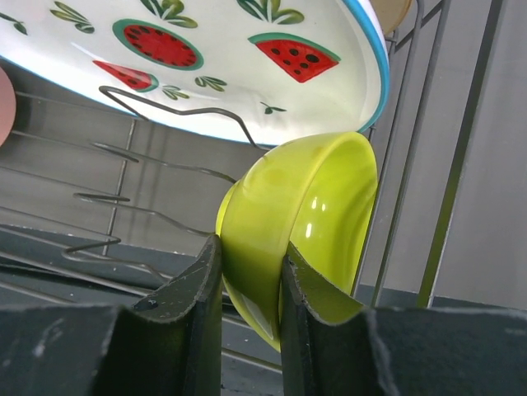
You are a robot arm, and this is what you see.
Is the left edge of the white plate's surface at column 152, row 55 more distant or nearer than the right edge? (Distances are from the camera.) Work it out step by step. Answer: Normal (right, down, forward): [-0.12, 0.99, -0.12]
Result: more distant
